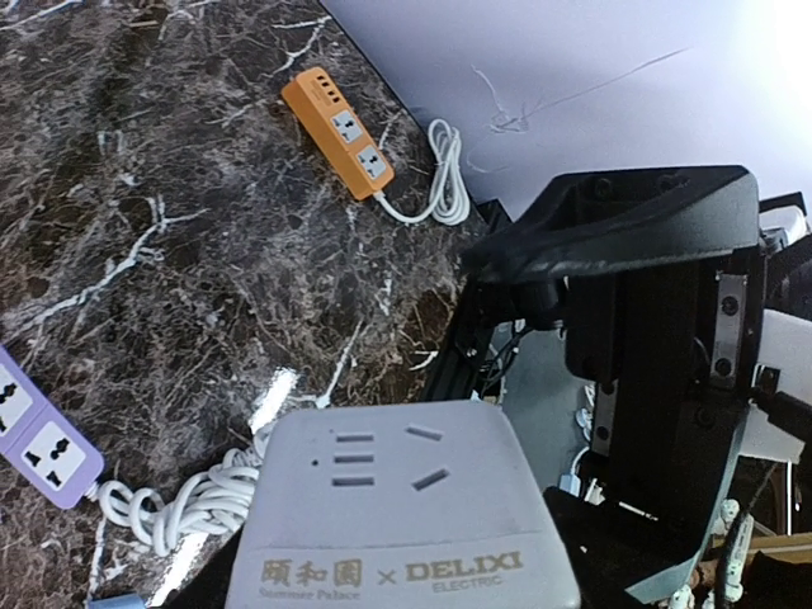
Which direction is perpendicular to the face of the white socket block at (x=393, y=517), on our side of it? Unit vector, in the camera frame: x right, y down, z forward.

x=0.00, y=-0.92, z=-0.39

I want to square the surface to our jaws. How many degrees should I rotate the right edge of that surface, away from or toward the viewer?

Turn it toward the viewer by 1 degree

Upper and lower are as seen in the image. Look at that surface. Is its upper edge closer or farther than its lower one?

Farther

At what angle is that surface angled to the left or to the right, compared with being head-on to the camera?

To the left by 1 degree

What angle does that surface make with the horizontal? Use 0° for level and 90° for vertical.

65 degrees

